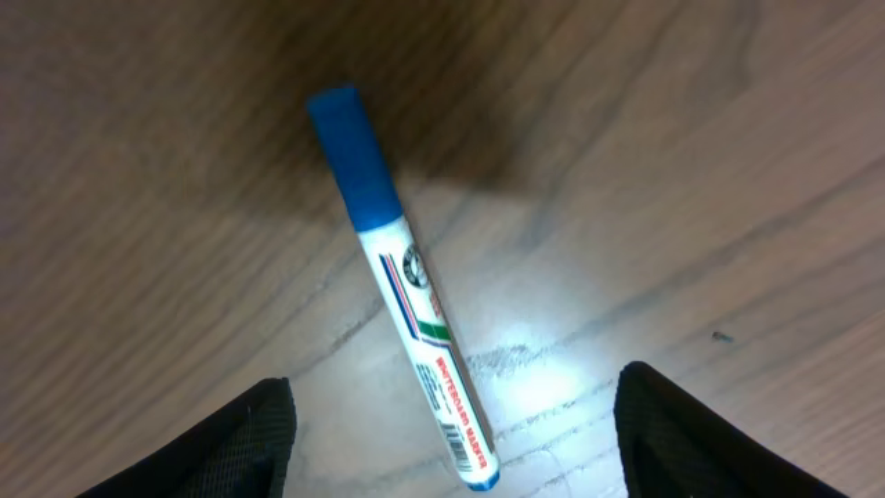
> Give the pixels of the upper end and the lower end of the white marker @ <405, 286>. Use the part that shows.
<329, 90> and <484, 491>
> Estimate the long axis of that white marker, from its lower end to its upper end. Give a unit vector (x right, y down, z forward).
[-0.32, -0.91, -0.27]
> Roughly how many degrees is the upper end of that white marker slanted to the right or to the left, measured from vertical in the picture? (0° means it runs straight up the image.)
21 deg left
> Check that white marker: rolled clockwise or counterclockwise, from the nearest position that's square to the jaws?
CCW
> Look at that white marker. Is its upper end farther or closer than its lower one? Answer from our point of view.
closer
